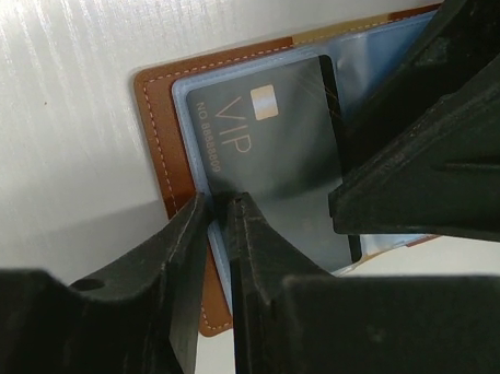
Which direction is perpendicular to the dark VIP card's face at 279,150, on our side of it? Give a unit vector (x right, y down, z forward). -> [0.35, 0.24, -0.90]
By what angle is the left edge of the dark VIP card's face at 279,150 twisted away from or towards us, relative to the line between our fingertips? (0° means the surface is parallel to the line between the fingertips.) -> Towards by 19 degrees
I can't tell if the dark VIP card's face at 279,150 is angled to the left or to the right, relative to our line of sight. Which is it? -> Right
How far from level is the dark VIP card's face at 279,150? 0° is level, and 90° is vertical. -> 5 degrees
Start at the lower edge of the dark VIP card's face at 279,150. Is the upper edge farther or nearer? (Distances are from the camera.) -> Nearer
